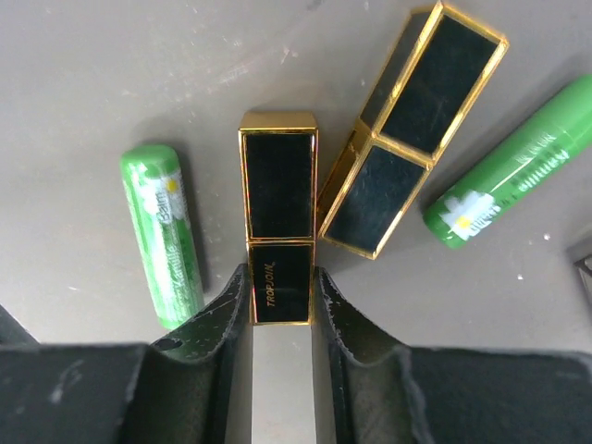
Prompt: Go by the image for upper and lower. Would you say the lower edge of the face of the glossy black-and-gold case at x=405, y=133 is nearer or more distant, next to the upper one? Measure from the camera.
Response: More distant.

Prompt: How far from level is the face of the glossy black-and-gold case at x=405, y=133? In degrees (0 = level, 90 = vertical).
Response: 2 degrees.

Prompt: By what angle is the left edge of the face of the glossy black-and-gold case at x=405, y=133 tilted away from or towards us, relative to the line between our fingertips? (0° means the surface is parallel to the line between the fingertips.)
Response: Towards by 1 degree.

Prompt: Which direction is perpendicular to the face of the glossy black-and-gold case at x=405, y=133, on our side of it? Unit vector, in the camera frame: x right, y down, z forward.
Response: x=0.02, y=0.46, z=-0.89

